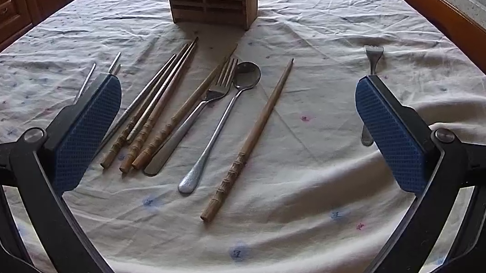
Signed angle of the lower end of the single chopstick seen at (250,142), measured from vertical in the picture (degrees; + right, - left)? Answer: -29
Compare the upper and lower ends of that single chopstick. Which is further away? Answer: upper
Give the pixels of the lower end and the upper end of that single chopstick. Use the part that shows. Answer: (203,221) and (292,59)
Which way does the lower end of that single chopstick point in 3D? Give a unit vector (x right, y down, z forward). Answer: x=-0.38, y=0.69, z=-0.62
